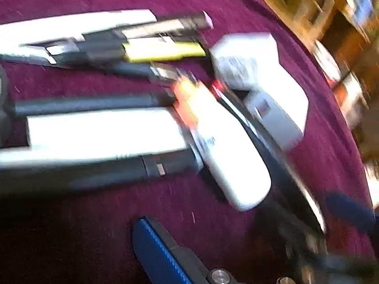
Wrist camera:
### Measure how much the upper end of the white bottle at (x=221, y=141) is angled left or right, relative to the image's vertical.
left by 29 degrees

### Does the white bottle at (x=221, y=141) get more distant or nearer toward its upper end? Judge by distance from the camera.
nearer

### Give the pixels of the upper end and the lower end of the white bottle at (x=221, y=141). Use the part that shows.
(x=181, y=79) and (x=253, y=207)

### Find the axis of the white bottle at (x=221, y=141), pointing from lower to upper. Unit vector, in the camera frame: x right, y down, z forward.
x=-0.54, y=-0.83, z=-0.09

